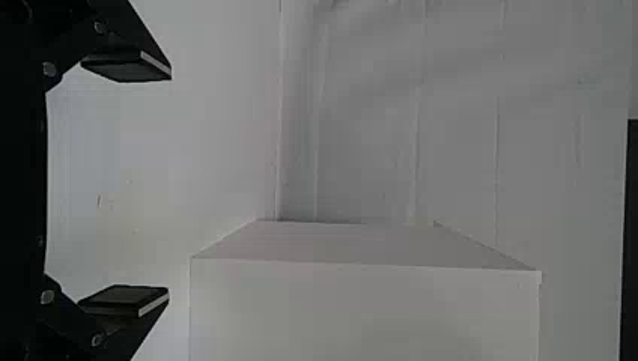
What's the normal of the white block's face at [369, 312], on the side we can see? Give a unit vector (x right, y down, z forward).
[-0.04, 0.01, -1.00]
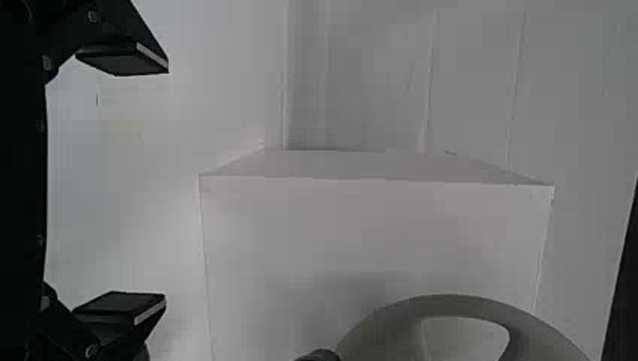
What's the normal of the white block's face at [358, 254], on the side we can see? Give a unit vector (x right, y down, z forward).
[-0.07, 0.19, -0.98]
